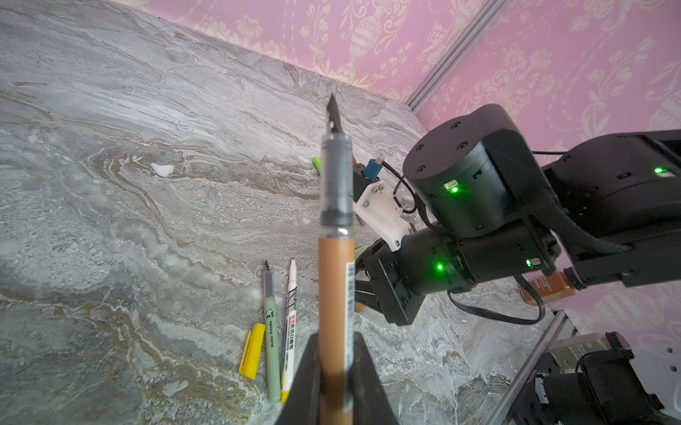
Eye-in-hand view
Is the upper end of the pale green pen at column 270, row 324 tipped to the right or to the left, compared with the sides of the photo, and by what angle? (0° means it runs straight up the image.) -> 3 deg left
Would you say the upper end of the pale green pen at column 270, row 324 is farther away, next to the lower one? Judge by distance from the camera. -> Yes
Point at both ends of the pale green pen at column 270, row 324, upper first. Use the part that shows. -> column 267, row 260 and column 275, row 402
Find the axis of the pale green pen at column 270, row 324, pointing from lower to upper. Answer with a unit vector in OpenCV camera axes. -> [-0.22, -0.83, 0.51]
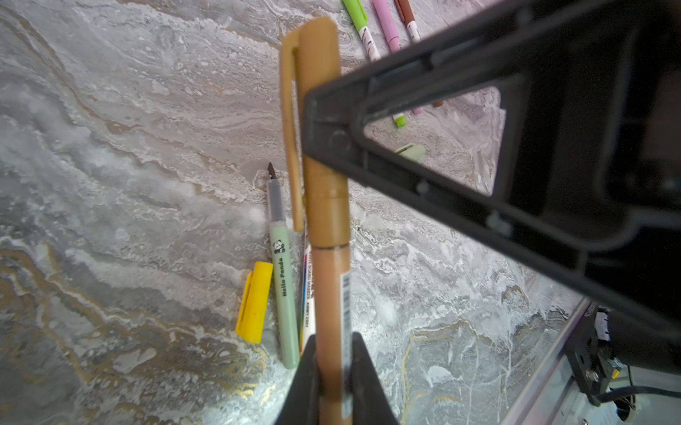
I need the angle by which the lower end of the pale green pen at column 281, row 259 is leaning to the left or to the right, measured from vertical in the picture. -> 5 deg right
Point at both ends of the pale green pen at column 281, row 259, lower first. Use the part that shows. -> column 291, row 369 and column 272, row 162
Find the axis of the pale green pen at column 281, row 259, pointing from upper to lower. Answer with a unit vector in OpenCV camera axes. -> [0.15, 0.97, -0.18]
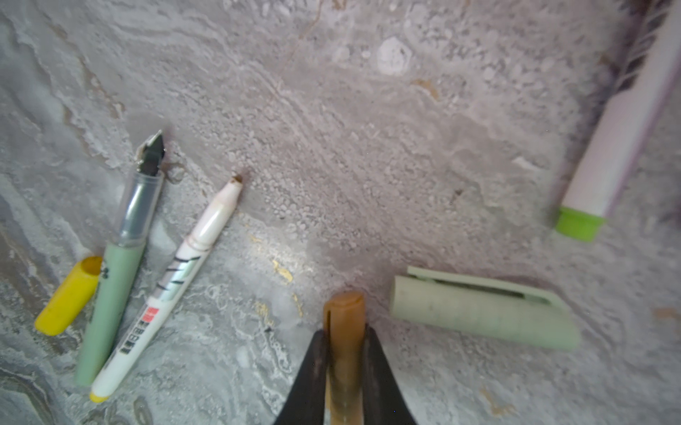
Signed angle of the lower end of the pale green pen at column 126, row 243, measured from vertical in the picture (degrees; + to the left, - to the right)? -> 17
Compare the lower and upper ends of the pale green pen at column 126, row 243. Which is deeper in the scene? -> Lower
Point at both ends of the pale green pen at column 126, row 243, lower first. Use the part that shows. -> column 83, row 386 and column 160, row 131
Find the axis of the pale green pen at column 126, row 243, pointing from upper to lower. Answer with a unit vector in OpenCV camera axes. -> [-0.46, 0.85, 0.24]
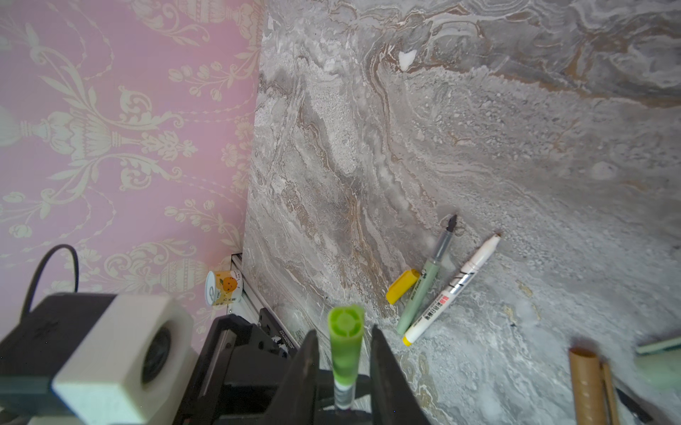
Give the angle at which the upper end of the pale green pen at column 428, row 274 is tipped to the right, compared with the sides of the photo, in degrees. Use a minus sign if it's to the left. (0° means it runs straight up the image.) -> 26
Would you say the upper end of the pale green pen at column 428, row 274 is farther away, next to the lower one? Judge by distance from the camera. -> No
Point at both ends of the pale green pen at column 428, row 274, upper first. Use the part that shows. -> column 456, row 215 and column 399, row 334
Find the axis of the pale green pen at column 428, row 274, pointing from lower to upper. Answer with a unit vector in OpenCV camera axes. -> [0.30, -0.89, -0.34]
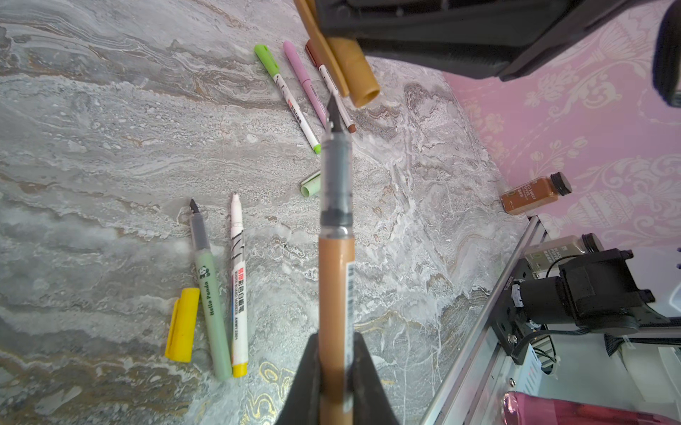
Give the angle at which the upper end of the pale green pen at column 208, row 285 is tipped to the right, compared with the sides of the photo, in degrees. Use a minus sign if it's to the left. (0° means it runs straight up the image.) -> -10
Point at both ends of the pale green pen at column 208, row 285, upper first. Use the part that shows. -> column 192, row 199 and column 225, row 380
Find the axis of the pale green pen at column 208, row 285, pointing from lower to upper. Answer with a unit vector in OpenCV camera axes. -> [-0.32, -0.92, 0.21]
